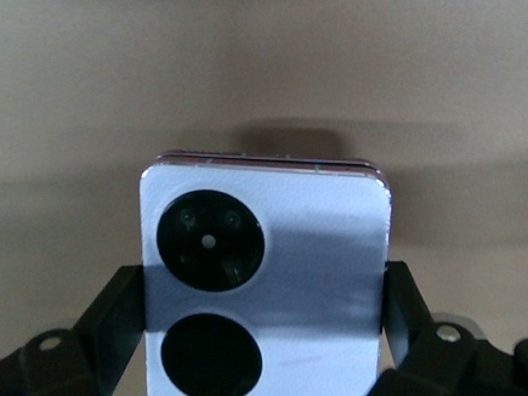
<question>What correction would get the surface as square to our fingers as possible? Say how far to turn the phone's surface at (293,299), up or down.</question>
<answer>Turn it up by 2 deg</answer>
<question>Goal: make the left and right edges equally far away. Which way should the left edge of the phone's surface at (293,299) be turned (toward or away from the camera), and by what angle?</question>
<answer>Turn it toward the camera by 2 deg</answer>
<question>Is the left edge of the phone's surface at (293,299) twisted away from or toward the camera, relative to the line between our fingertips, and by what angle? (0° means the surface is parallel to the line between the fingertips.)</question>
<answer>Away by 3 deg</answer>
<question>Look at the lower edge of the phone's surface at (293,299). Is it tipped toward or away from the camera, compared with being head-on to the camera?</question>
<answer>Away</answer>
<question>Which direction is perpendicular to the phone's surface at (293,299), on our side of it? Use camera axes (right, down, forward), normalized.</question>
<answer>(-0.10, 0.33, -0.94)</answer>
